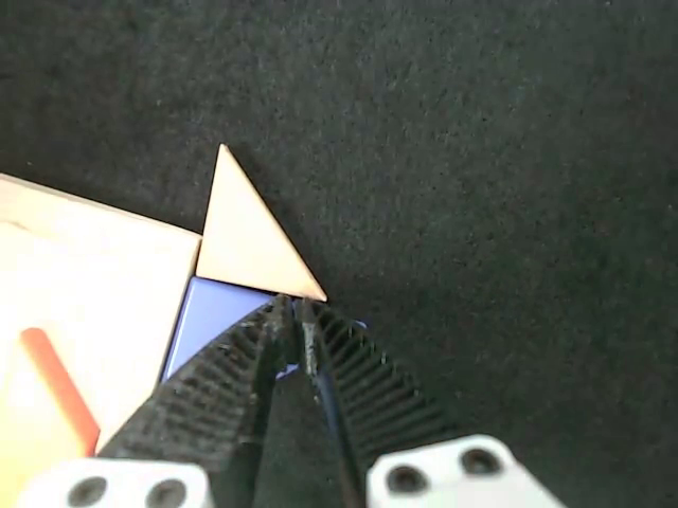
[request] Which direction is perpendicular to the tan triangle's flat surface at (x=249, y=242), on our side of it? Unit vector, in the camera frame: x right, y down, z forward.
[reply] x=0.02, y=0.13, z=-0.99
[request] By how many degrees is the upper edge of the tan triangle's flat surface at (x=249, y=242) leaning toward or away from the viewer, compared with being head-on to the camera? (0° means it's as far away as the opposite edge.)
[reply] toward by 6 degrees
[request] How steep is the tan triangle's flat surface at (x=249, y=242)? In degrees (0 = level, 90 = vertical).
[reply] 1 degree
